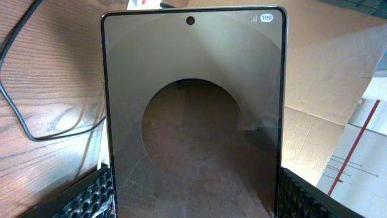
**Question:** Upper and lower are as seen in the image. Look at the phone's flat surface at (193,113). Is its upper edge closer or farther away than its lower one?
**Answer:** Closer

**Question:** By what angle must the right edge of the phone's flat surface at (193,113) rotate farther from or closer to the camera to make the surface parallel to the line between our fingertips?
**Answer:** Turn it farther from the camera by 2°

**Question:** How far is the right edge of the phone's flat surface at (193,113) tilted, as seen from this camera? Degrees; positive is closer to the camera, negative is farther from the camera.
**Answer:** 2

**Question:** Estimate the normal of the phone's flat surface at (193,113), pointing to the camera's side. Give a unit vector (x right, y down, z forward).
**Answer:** x=-0.04, y=0.15, z=-0.99

